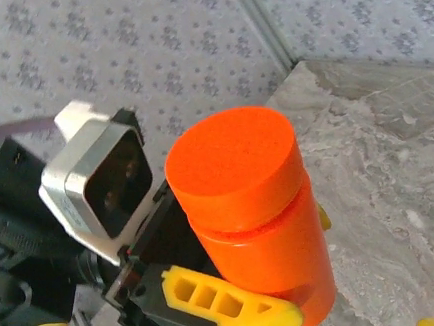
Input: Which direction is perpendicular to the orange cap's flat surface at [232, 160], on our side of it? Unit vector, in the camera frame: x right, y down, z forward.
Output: [-0.31, -0.69, -0.65]
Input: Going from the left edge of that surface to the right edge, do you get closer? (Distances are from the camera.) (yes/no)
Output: Yes.
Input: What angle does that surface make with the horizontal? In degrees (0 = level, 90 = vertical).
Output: 18°.
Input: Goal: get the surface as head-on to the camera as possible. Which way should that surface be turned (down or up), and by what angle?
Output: Turn it down by 46°.
